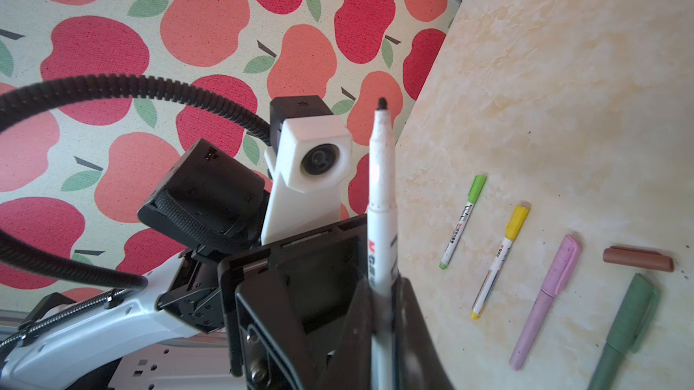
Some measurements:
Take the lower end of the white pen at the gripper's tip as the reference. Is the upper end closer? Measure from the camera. Yep.
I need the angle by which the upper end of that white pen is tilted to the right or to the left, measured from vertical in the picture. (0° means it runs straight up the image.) 0°.
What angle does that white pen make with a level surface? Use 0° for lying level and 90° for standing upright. 25°.
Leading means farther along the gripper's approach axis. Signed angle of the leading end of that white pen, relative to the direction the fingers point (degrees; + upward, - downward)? 67
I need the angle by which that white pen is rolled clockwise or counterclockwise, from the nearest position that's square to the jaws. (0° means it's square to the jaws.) 0°.
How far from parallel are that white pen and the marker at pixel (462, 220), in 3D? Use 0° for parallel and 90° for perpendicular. 26°.
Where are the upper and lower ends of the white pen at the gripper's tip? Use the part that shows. (381, 97) and (383, 389)
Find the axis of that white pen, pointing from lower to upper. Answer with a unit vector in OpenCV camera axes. x=-0.03, y=-0.97, z=-0.25
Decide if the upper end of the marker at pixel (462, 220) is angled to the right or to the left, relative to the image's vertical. Right.
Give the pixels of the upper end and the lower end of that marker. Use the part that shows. (482, 174) and (442, 268)
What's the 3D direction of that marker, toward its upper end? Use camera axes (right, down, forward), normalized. x=0.41, y=-0.89, z=-0.21
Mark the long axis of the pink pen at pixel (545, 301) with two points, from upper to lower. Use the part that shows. (575, 238) and (512, 368)
